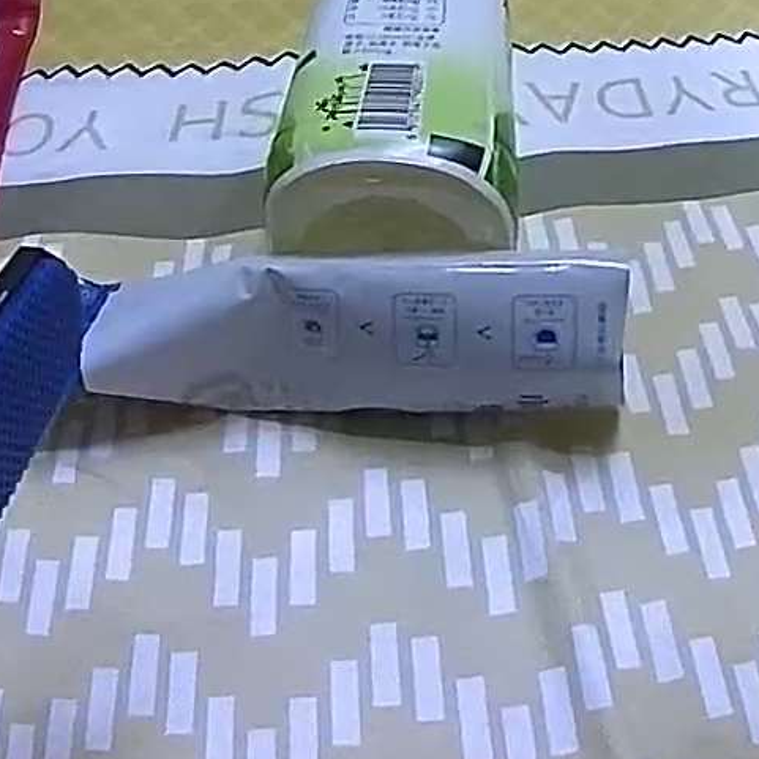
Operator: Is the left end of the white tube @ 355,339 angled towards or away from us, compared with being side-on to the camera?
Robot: Away.
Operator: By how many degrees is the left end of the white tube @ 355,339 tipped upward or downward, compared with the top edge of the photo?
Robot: 0°.
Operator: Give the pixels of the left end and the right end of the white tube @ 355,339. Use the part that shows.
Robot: 81,330 and 631,329
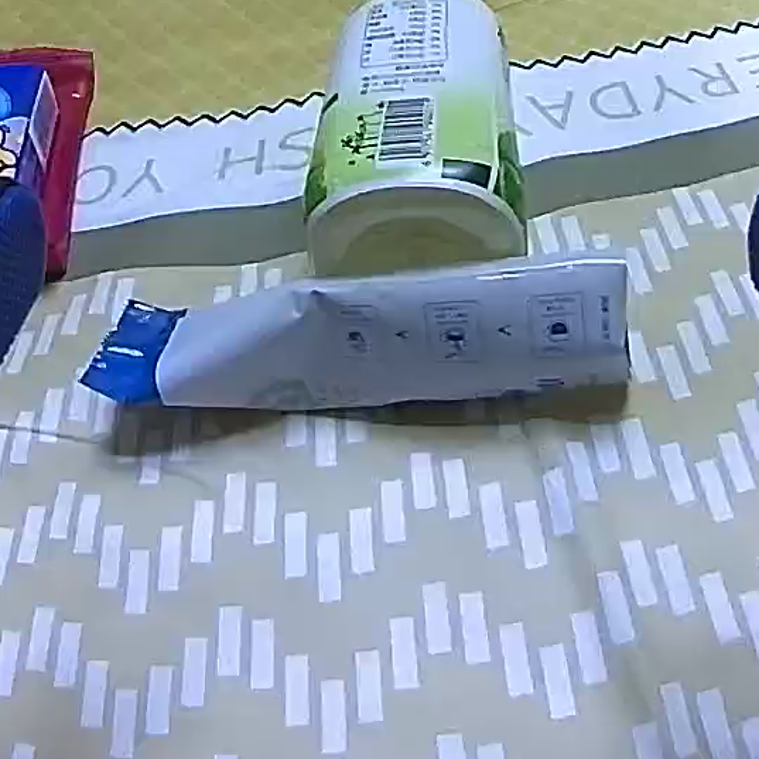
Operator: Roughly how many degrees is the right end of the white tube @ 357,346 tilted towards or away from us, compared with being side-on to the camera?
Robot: 14° towards.
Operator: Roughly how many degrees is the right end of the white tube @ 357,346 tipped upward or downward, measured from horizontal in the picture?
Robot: 5° up.
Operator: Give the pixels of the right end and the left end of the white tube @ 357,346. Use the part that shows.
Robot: 632,308 and 81,357
